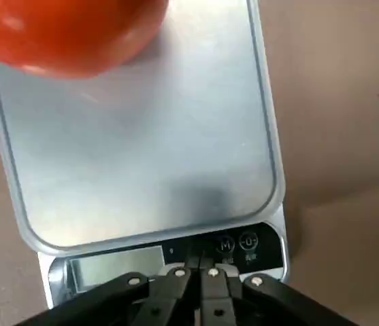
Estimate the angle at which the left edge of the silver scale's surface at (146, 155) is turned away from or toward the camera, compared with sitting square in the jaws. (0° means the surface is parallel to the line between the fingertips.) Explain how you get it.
Normal (right, down, forward): [-0.04, 0.04, -1.00]
Line between the fingertips: [0.99, 0.00, -0.13]
Result: 5 degrees toward
